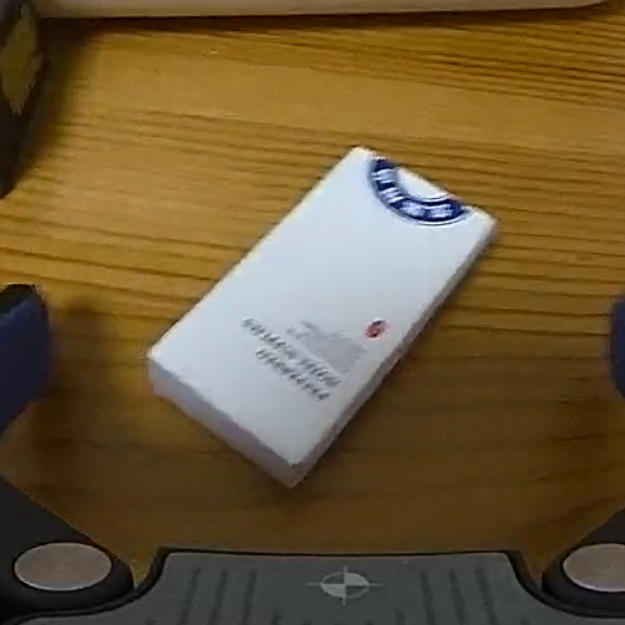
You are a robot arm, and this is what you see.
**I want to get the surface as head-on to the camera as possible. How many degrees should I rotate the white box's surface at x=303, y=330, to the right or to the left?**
Turn it left by 2°

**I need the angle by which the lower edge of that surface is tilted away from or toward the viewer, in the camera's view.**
Toward by 26°

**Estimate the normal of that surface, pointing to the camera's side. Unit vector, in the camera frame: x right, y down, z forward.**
x=0.04, y=-0.46, z=-0.89

